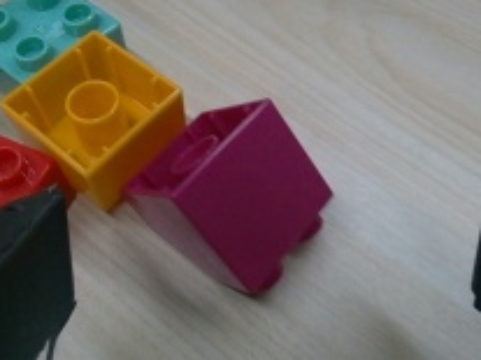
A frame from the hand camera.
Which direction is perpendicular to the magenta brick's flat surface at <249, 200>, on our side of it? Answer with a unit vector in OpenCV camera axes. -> x=0.53, y=0.06, z=-0.85
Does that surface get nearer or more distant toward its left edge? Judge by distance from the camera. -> nearer
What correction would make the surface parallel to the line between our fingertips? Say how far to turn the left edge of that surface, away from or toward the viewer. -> turn it 30 degrees away from the viewer
